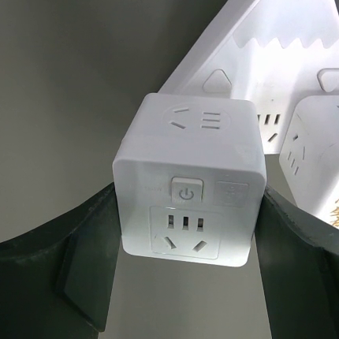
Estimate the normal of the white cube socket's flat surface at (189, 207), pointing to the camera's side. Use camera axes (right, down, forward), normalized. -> (-0.13, 0.57, -0.81)
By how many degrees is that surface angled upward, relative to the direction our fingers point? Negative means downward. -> 19
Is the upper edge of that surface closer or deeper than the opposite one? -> closer
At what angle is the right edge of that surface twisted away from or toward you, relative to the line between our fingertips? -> 4 degrees toward
